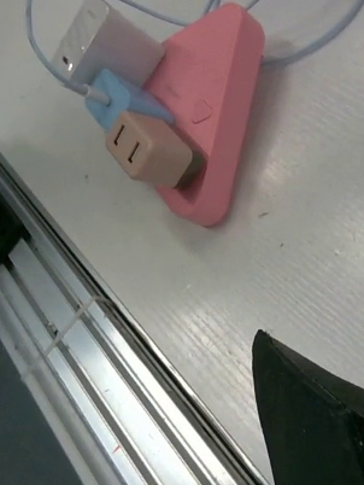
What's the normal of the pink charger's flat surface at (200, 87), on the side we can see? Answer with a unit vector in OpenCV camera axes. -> x=-0.60, y=-0.20, z=-0.78
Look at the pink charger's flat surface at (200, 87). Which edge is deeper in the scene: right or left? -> The left edge.
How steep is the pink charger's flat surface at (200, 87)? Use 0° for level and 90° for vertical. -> 10 degrees.
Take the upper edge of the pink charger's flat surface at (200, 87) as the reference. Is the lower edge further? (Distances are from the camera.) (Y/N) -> N
